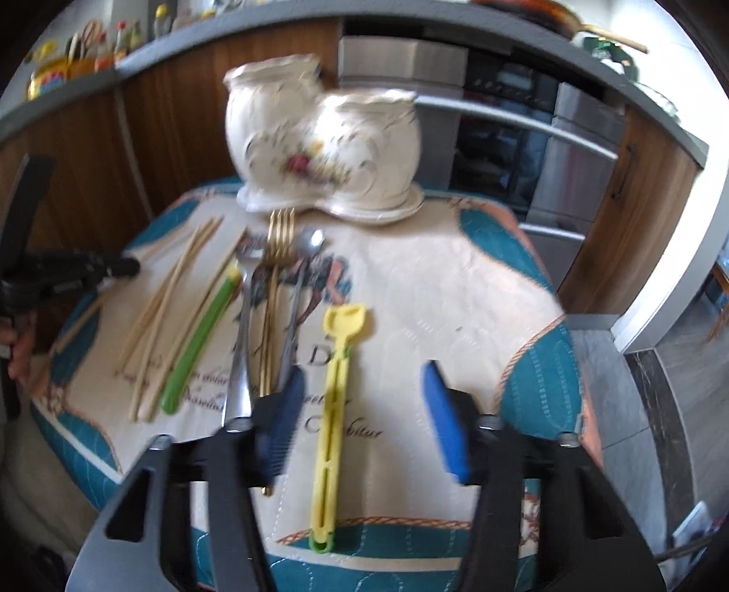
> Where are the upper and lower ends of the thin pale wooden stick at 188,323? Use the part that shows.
246,231 and 143,421
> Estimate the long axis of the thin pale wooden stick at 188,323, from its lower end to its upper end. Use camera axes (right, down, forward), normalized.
x=0.07, y=-0.70, z=0.71
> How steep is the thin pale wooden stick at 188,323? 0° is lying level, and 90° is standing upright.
1°
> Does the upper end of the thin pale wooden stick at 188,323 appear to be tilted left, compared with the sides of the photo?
No
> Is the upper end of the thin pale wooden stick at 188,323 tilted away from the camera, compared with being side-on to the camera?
Yes
